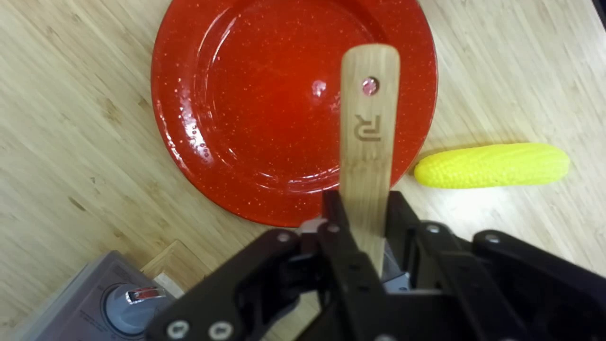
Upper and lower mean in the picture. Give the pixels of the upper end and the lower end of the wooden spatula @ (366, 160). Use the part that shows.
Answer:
(367, 44) and (366, 273)
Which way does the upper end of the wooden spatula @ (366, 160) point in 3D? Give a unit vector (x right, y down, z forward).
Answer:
[-0.06, -0.95, -0.30]
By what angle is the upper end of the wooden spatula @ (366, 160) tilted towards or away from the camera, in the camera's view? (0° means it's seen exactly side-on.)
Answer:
towards the camera by 18°
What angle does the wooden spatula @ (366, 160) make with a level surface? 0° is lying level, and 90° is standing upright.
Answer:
1°
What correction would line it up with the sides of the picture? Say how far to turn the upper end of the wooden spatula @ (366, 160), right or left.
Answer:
0°
